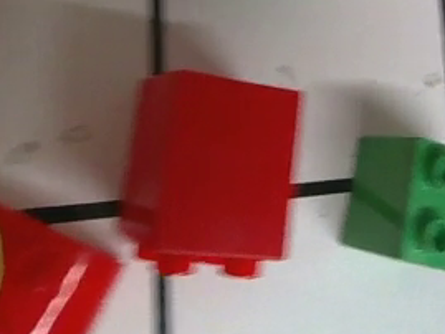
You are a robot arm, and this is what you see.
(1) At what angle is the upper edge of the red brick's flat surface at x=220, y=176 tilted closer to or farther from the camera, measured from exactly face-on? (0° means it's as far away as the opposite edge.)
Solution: closer to the camera by 4 deg
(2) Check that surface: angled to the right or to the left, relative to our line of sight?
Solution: to the right
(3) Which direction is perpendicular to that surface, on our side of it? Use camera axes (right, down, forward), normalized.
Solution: (0.34, 0.05, -0.94)
